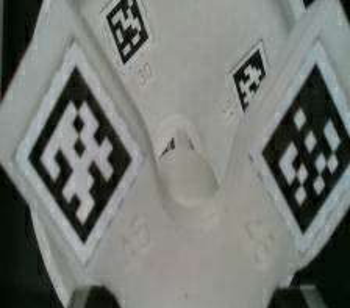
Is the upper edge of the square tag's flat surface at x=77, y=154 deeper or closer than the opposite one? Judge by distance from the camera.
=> closer
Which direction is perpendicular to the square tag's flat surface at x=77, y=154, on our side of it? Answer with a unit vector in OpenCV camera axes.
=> [0.06, 0.25, -0.97]
